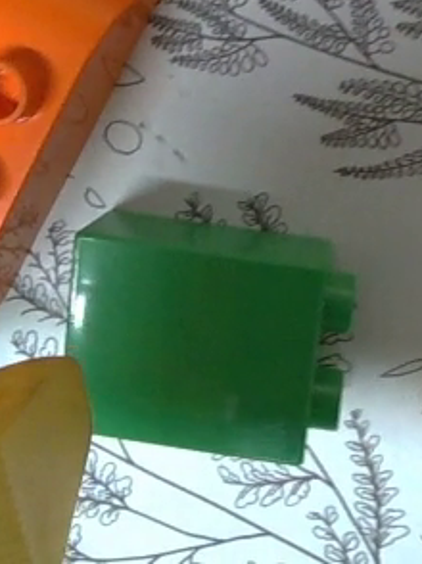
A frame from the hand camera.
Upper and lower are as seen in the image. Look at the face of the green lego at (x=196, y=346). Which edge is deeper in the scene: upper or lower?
Lower.
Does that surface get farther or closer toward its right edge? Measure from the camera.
Closer.
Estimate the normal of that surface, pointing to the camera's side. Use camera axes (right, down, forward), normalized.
[-0.20, 0.32, -0.93]
